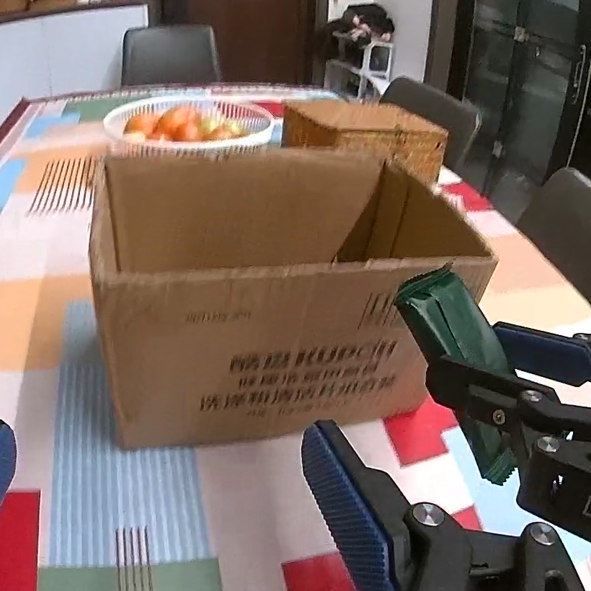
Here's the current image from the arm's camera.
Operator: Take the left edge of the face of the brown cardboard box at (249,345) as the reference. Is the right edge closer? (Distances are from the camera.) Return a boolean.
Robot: false
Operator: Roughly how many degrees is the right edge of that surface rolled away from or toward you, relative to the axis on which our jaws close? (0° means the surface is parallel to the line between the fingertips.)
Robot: 3° away from me
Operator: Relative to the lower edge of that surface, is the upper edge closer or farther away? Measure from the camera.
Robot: closer
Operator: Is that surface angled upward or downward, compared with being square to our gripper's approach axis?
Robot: downward
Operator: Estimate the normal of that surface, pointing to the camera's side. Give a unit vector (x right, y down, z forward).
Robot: [0.29, 0.65, -0.71]
